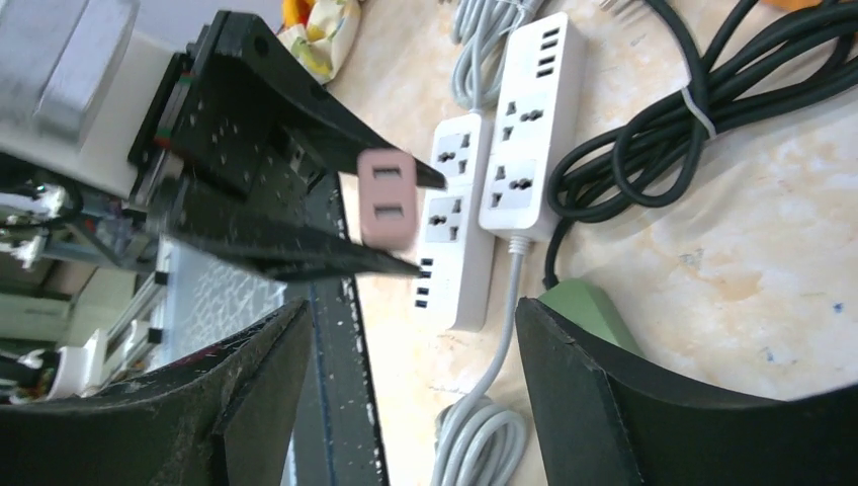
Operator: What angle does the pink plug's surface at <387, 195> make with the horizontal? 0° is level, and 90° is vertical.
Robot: 43°
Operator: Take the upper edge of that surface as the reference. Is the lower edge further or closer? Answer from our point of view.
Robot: closer
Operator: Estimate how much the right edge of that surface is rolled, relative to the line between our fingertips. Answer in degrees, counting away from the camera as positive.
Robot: -1
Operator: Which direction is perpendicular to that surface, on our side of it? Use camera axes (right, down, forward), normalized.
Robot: [-0.01, -0.19, -0.98]
